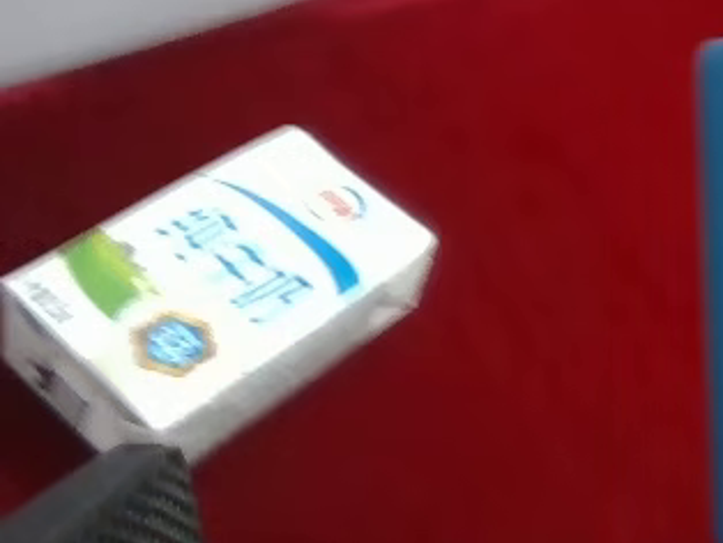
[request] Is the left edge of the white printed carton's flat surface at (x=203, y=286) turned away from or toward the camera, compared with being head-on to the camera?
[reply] toward
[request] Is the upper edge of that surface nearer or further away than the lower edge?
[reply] further away
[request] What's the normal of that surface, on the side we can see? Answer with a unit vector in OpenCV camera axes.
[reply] (0.22, -0.59, -0.78)
